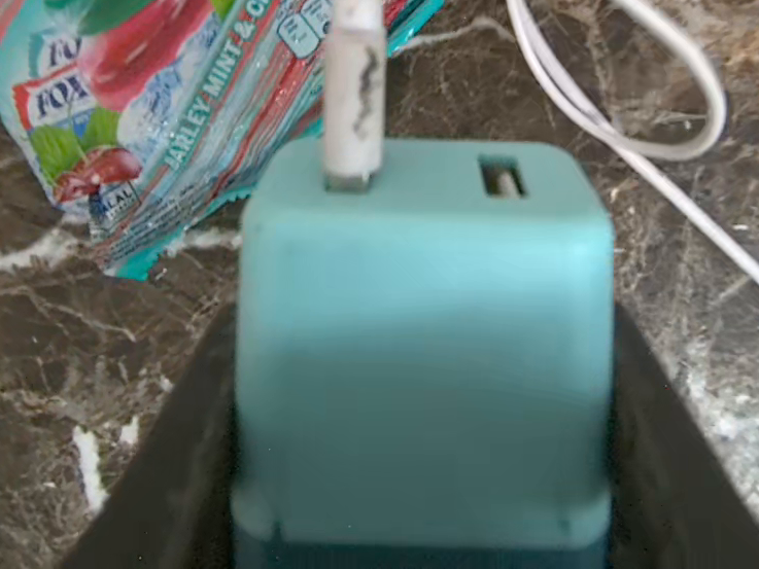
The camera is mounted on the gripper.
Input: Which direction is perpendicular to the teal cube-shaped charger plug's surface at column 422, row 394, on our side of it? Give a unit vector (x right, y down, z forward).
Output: [-0.07, 0.40, -0.91]
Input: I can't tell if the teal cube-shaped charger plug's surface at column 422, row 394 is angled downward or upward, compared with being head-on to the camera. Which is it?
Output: Downward
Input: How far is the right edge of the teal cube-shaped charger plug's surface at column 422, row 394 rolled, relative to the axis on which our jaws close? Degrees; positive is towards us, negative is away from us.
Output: 2
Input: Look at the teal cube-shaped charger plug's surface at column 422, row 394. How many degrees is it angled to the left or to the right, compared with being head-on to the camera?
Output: To the left by 1°
